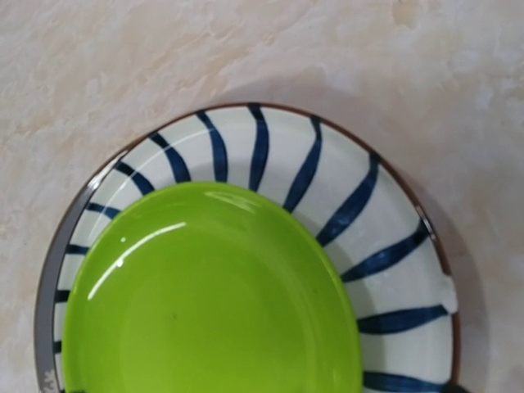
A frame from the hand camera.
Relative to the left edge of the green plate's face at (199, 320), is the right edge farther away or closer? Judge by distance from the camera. Closer.
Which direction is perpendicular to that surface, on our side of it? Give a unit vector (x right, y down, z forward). x=-0.39, y=-0.19, z=-0.90
